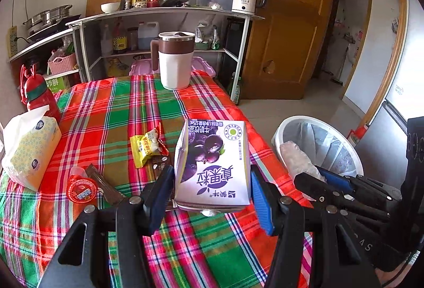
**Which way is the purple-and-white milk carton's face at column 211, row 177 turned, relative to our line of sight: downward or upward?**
up

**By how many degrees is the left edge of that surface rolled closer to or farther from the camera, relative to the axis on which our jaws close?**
0 degrees

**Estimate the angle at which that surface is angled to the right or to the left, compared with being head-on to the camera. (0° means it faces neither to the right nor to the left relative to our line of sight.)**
2 degrees right

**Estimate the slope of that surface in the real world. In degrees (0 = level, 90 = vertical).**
9 degrees

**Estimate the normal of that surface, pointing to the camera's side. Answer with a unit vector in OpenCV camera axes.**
(0.03, -0.57, -0.82)

